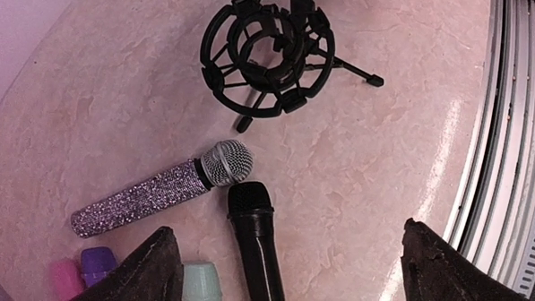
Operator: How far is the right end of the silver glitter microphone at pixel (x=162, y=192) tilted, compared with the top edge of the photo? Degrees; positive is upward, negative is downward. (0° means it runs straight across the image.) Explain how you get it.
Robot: Ends: right (x=251, y=153); left (x=72, y=228)
Result: 23
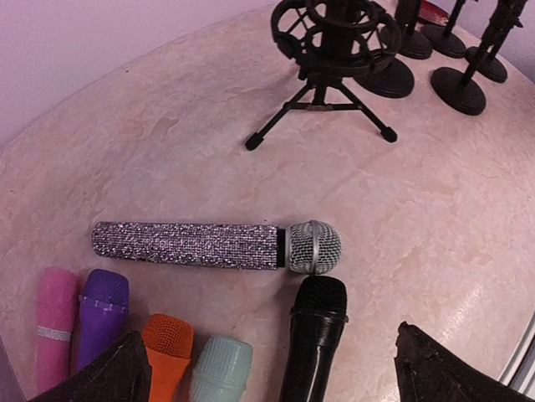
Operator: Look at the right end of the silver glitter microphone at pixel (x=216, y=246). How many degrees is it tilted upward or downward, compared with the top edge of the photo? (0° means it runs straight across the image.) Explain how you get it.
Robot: Ends: right (x=341, y=251); left (x=92, y=236)
Result: down by 3 degrees
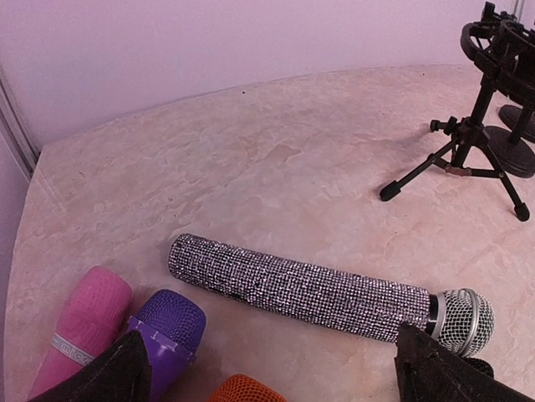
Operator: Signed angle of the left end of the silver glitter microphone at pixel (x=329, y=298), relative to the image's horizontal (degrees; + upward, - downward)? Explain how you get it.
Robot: Ends: left (x=169, y=255); right (x=494, y=324)
Result: 12
